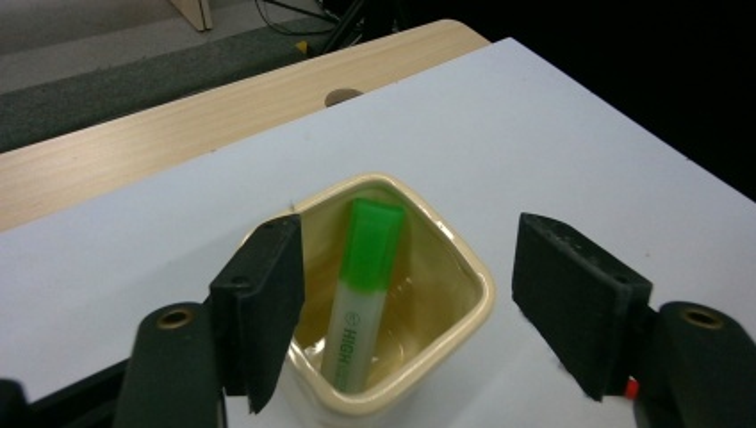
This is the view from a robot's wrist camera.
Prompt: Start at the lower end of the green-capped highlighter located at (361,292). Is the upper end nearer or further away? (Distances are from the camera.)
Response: Nearer.

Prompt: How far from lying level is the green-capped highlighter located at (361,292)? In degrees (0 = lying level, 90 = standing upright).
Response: 52 deg.

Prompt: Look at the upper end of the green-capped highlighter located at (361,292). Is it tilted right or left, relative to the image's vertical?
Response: Right.

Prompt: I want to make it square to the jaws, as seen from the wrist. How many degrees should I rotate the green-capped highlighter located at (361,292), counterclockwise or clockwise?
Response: Turn it 11 deg counterclockwise.

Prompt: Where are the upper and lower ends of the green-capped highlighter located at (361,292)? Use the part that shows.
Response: (380,202) and (340,391)

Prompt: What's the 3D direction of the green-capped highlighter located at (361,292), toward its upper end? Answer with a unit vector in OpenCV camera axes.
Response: (0.20, -0.94, -0.28)

